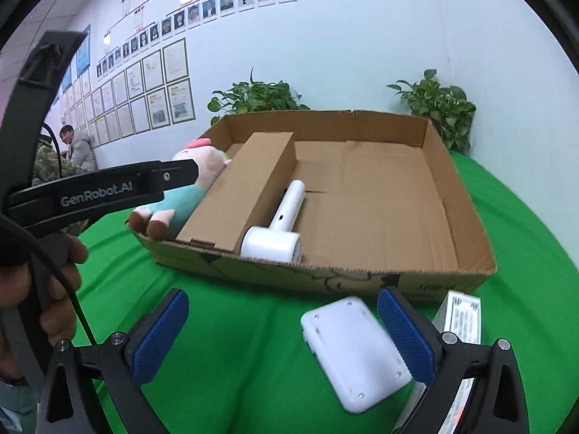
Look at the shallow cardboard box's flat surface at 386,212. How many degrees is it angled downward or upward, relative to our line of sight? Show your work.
Normal (right, down, forward): x=-0.13, y=-0.68, z=-0.72
Result: 45 deg up
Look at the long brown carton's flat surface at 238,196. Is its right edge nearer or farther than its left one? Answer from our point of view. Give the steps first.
Normal (right, down, forward): x=-0.08, y=-0.69, z=-0.72
Result: nearer
